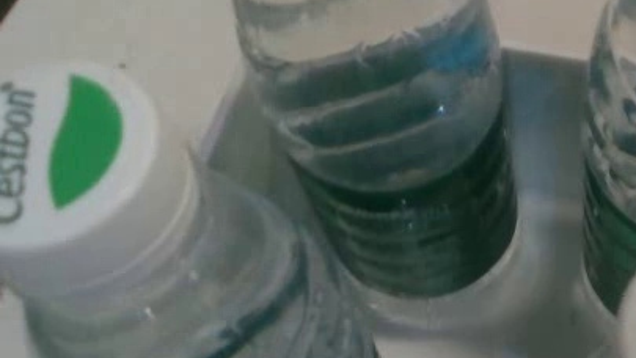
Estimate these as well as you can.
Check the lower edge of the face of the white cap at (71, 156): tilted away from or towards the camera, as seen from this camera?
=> towards
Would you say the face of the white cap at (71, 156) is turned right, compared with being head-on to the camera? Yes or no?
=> no
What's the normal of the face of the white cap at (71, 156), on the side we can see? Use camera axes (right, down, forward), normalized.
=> x=-0.17, y=-0.50, z=-0.85
